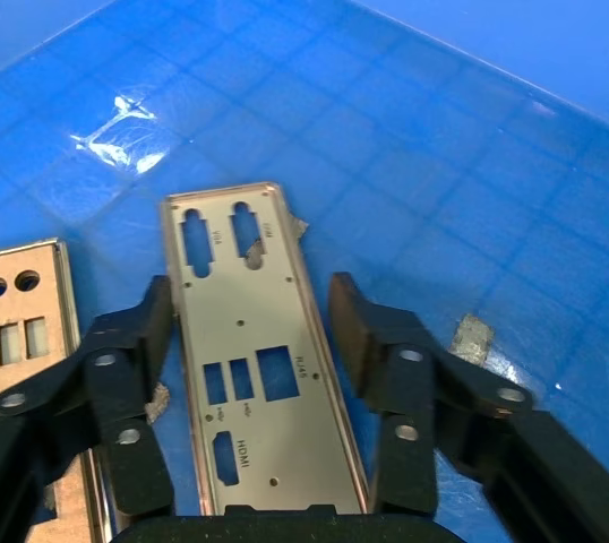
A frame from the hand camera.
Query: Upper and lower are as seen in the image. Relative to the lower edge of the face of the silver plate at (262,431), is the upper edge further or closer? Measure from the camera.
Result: further
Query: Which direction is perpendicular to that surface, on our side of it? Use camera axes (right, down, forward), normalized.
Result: [0.15, -0.47, -0.87]
